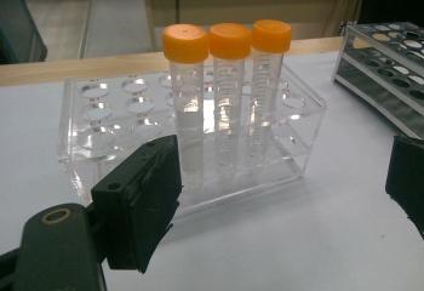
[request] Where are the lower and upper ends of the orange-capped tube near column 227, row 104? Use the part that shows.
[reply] column 225, row 178 and column 229, row 23
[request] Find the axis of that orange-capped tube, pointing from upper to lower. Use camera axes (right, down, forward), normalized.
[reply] x=0.02, y=0.73, z=0.69
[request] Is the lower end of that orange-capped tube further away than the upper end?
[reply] Yes.
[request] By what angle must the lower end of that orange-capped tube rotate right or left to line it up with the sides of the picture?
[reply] Turn it right by 1°.
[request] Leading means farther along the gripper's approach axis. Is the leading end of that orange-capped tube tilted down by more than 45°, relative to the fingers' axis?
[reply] Yes.
